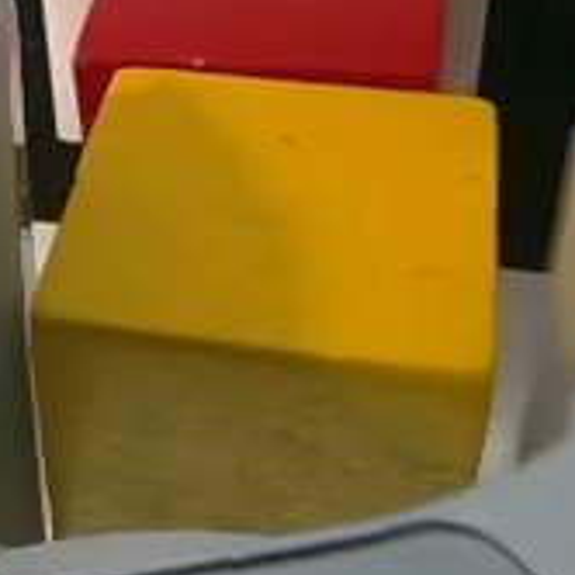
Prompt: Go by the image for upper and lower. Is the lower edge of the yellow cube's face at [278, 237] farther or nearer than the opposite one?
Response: nearer

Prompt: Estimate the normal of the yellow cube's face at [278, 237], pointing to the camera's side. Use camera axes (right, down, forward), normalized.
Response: [0.03, -0.65, -0.76]

